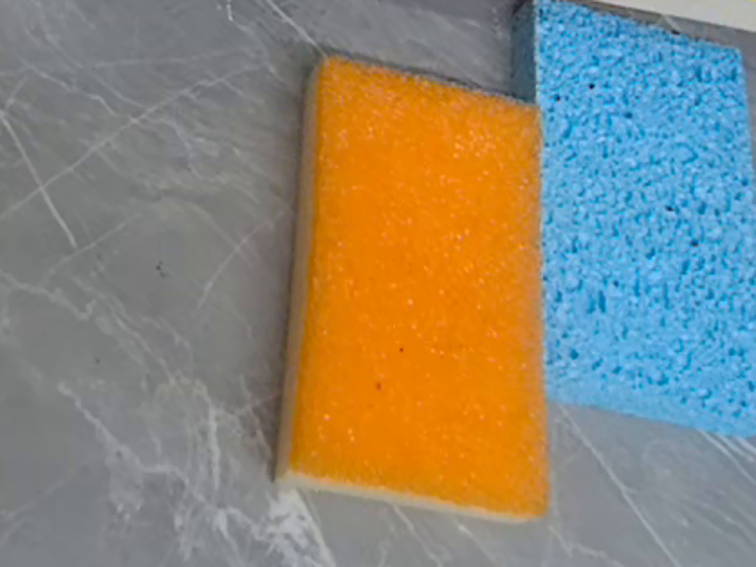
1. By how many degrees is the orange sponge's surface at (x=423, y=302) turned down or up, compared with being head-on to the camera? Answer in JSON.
{"direction": "up", "degrees": 19}
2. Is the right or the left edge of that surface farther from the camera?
Right.
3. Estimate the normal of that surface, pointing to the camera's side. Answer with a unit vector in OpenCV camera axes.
[0.36, -0.31, -0.88]
